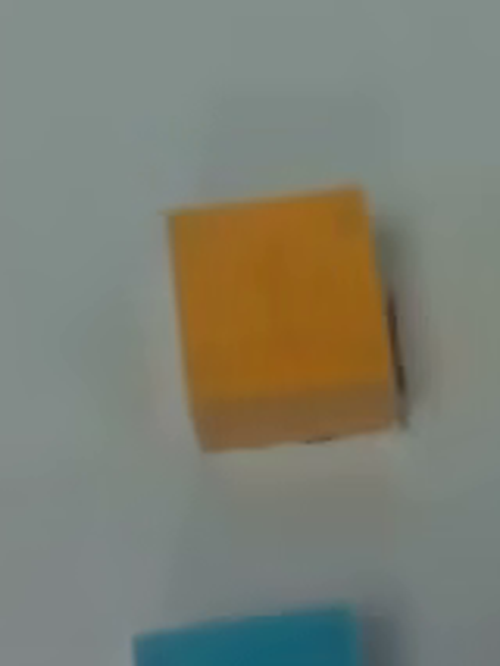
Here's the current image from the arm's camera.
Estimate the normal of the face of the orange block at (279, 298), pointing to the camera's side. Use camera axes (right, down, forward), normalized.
x=-0.04, y=-0.33, z=-0.94
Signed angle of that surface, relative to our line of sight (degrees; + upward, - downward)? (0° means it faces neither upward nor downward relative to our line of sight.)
20
